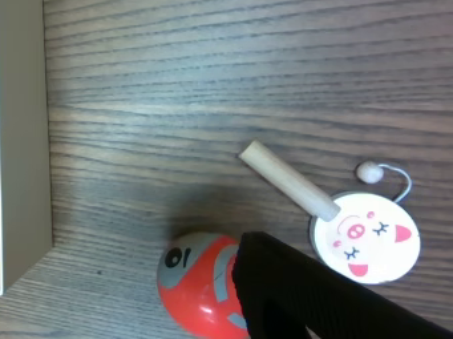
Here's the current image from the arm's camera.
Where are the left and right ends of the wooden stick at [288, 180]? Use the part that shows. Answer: [246, 147] and [334, 217]
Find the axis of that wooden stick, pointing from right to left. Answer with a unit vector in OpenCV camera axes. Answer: [-0.75, -0.66, -0.12]
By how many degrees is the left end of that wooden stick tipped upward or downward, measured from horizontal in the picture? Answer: Upward by 38°
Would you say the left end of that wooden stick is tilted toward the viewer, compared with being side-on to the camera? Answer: Yes
